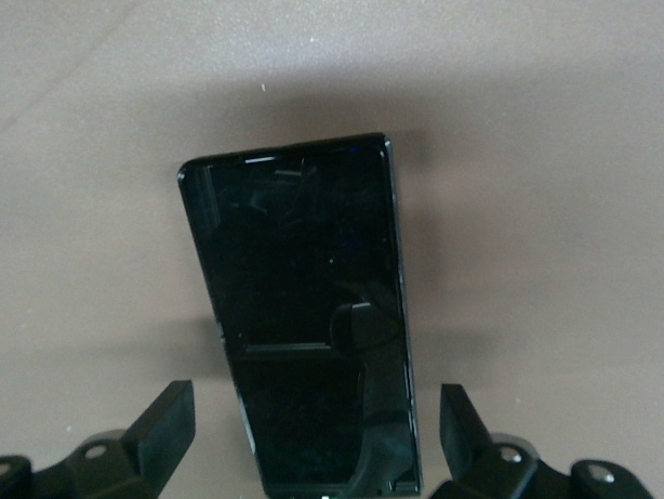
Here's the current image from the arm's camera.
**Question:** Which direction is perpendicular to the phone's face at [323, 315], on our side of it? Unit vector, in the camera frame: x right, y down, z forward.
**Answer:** [-0.09, 0.38, -0.92]

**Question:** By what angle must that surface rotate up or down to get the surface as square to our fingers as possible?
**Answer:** Turn it 15° up.

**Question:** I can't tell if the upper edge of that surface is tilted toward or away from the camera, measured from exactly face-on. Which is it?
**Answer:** Toward.

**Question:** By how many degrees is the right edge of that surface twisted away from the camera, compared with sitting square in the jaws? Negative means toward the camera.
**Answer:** -4

